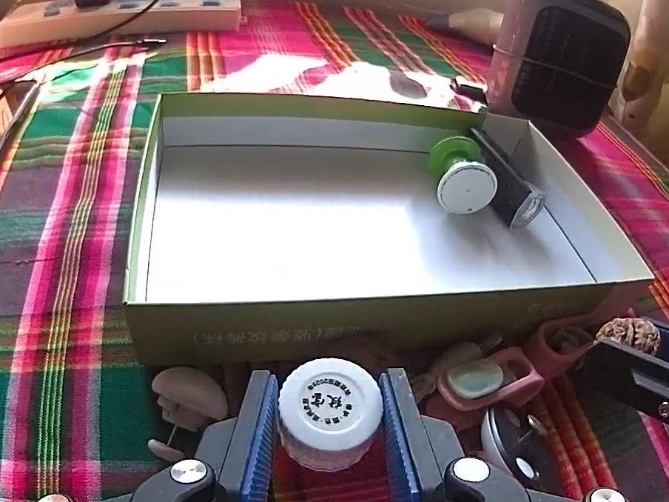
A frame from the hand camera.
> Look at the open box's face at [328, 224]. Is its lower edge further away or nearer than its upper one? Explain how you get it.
Normal (right, down, forward): x=0.19, y=-0.68, z=-0.71
Result: Nearer.
